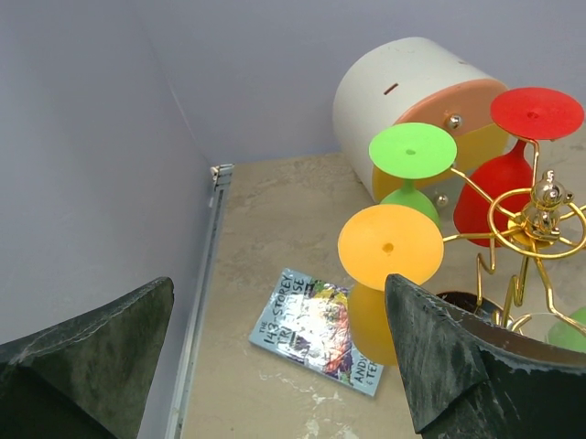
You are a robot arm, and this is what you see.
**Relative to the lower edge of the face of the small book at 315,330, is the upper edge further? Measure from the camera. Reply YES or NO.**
YES

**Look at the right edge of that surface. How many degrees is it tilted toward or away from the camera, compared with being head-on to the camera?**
toward by 9 degrees

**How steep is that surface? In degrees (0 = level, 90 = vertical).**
2 degrees

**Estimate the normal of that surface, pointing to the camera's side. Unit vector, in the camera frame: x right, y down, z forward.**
[-0.20, -0.59, -0.78]

